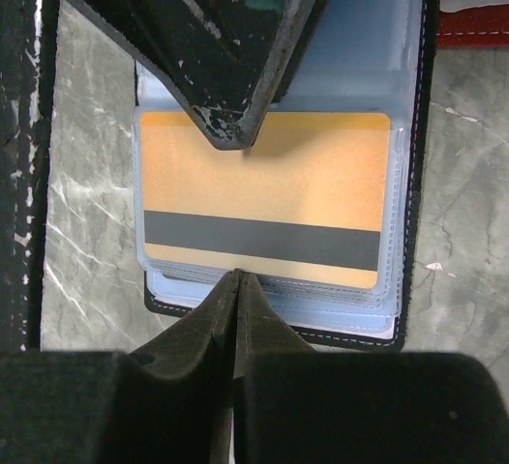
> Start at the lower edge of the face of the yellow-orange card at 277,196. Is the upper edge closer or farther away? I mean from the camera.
closer
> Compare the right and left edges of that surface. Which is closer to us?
right
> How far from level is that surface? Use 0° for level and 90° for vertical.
1 degree
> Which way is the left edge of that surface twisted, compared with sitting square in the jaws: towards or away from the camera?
away
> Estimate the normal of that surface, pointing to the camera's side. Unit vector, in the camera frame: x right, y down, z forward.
x=-0.32, y=0.23, z=-0.92
